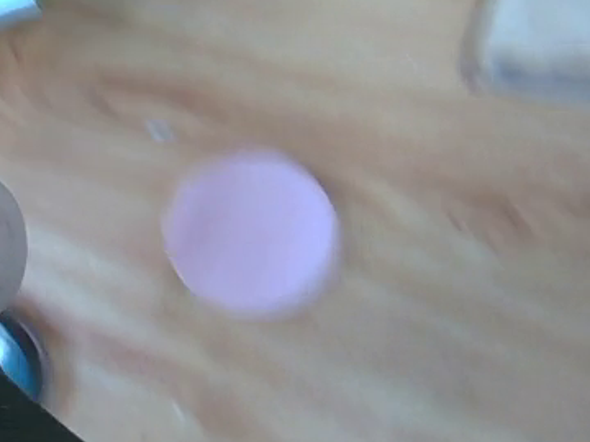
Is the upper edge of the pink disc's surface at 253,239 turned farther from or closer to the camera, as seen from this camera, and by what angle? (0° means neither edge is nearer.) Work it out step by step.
Normal (right, down, forward): [0.03, -0.04, -1.00]
Result: farther by 1°
